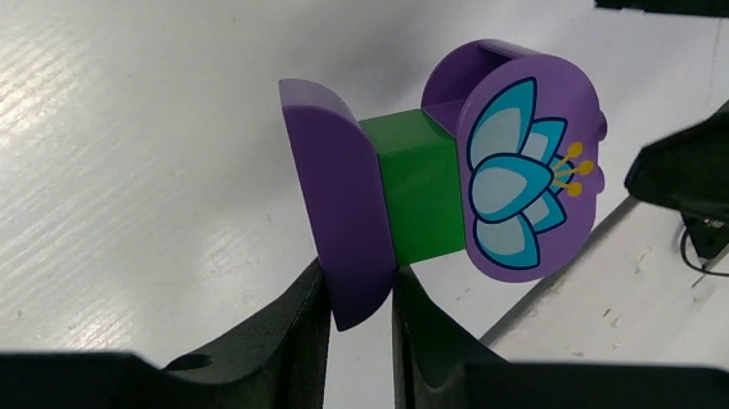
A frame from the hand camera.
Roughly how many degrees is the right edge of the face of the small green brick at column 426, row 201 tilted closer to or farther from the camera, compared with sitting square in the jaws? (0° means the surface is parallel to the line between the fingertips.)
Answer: 9 degrees farther.
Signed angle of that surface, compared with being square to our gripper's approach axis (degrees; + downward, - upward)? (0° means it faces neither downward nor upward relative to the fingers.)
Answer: -23
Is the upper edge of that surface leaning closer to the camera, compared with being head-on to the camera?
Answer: Yep.
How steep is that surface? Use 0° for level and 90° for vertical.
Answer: 19 degrees.
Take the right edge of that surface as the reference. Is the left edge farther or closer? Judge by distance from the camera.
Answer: Closer.
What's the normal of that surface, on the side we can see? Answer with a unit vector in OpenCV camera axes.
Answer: (0.12, 0.45, -0.88)
